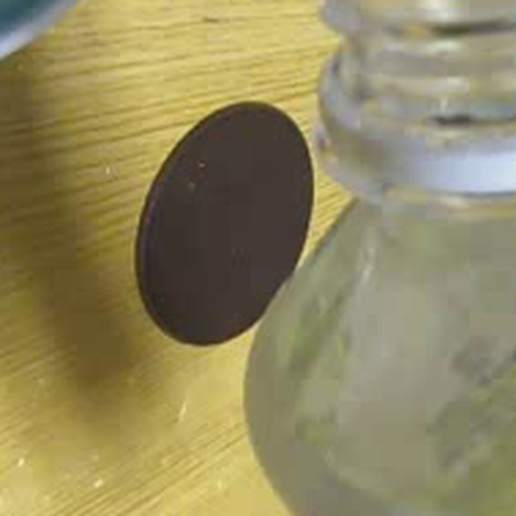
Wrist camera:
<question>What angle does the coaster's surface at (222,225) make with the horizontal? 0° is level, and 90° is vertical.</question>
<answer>2 deg</answer>
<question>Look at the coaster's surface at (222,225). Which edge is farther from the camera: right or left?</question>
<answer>right</answer>
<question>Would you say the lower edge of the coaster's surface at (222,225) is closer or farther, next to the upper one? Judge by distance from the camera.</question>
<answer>farther</answer>
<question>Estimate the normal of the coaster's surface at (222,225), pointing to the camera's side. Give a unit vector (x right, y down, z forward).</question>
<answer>x=0.74, y=0.33, z=-0.59</answer>
